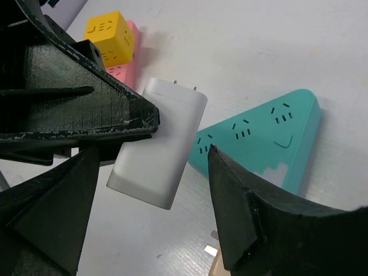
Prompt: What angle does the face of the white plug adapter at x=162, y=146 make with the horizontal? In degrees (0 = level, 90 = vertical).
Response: 35°

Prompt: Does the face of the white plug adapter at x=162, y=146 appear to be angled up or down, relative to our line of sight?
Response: up

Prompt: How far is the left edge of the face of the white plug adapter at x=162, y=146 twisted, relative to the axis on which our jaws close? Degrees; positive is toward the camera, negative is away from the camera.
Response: 1

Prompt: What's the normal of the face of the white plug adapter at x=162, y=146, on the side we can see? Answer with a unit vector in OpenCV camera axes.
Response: (0.08, -0.17, -0.98)

